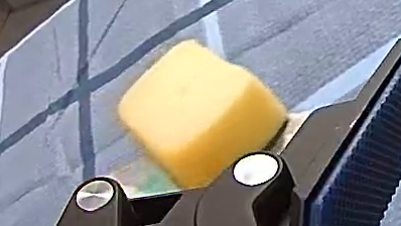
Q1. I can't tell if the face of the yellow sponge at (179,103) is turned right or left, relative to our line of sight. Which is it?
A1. Left

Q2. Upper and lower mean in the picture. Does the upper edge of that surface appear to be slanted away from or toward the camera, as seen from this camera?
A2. Away from the camera

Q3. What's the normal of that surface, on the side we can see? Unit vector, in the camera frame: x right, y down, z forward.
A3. (-0.53, -0.65, -0.55)

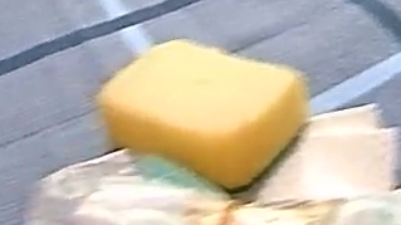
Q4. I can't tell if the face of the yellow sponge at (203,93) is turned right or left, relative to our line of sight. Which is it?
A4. Left

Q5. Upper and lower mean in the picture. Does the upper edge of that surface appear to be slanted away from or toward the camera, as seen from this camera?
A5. Away from the camera

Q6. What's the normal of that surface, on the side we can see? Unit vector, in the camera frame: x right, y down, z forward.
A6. (-0.12, -0.78, -0.62)

